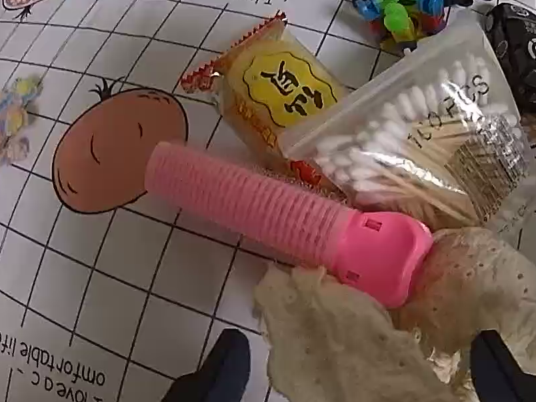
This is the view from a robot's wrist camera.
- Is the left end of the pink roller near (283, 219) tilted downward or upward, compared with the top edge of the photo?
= Upward
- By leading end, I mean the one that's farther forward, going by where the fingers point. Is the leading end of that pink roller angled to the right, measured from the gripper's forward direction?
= No
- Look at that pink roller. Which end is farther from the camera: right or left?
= The left end
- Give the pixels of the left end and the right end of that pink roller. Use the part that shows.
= (148, 162) and (420, 276)
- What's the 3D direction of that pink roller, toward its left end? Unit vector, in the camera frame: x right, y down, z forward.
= [-0.85, -0.35, 0.39]
